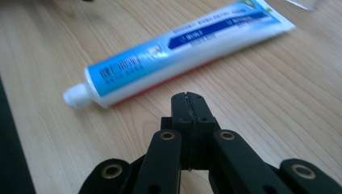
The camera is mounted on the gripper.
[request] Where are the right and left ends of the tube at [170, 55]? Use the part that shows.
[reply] [289, 3] and [65, 102]
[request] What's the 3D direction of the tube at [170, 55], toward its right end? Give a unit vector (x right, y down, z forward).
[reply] x=0.88, y=-0.43, z=0.19
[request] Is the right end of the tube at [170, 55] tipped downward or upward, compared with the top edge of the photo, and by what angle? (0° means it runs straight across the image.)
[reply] 24 degrees up
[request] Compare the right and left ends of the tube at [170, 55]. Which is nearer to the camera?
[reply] left
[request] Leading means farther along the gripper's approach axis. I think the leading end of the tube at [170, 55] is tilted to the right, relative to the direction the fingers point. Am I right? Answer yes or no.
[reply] yes
